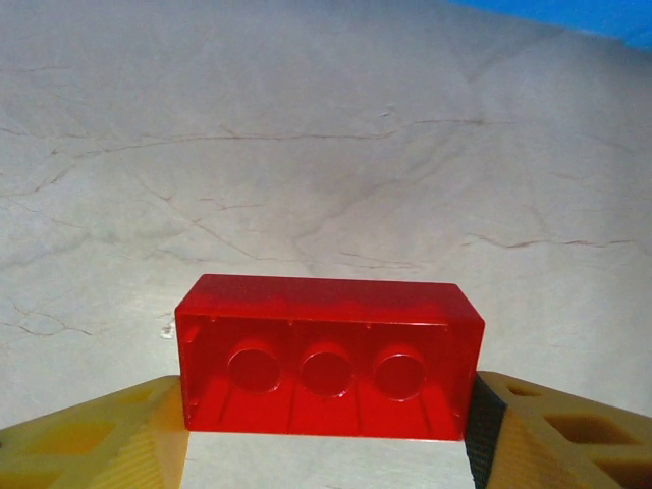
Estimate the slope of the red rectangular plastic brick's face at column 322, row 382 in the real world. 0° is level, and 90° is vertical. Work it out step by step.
Normal (right, down, forward): [0.00, 0.23, -0.97]
Up: [-0.02, 0.25, -0.97]
Result: 2 degrees
